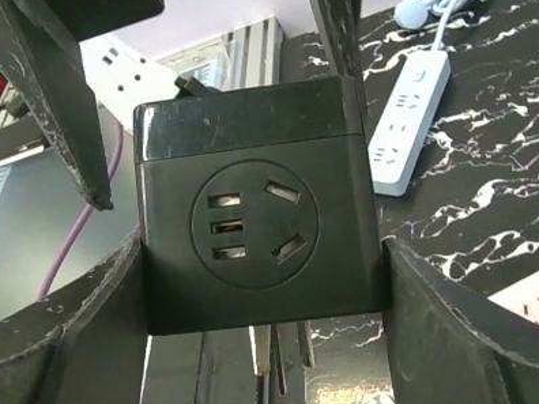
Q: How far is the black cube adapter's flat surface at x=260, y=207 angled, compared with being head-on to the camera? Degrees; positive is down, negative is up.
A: -6
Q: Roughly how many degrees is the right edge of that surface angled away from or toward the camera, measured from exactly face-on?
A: 6 degrees toward the camera.
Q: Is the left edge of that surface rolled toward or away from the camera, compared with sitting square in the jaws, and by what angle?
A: 4 degrees away from the camera.
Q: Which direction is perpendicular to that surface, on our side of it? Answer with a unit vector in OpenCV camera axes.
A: [-0.09, -0.11, -0.99]
